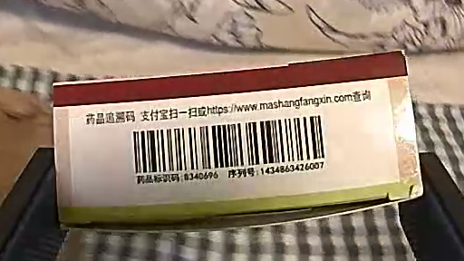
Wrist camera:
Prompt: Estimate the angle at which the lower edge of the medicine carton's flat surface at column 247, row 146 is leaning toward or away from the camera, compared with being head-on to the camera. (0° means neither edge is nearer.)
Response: 9° toward the camera

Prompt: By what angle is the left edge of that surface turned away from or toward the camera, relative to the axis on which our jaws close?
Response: 1° away from the camera

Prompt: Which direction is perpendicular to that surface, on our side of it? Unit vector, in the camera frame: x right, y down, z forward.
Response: [-0.02, -0.18, -0.98]

